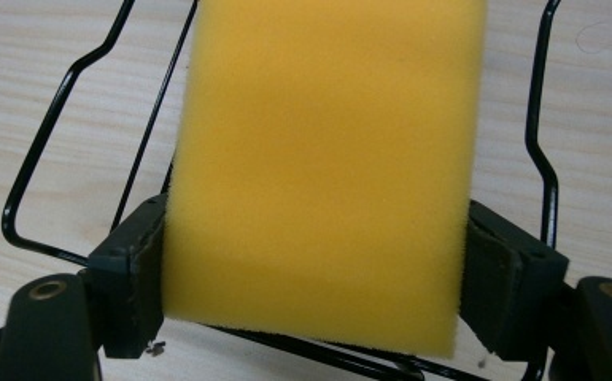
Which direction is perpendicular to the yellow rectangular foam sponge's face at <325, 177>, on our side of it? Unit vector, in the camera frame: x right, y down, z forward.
[0.05, -0.03, -1.00]
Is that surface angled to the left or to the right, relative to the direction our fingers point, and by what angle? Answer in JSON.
{"direction": "left", "degrees": 3}
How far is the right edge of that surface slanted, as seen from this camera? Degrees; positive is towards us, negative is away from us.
-6
